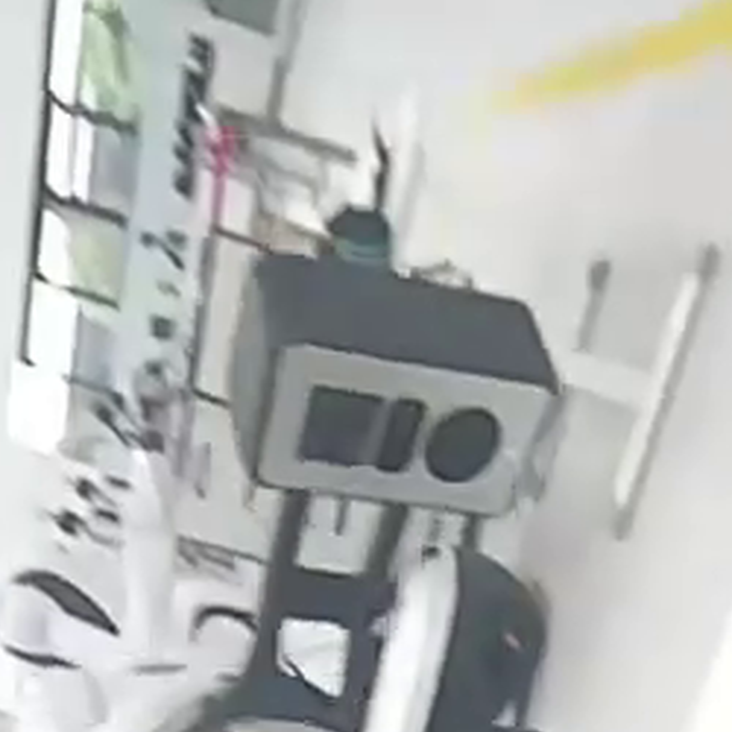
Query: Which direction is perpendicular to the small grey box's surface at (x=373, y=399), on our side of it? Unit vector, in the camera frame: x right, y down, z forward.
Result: (0.25, 0.49, -0.84)
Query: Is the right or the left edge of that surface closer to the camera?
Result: left
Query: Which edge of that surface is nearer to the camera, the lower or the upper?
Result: upper
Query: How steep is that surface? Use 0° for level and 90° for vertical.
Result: 75 degrees
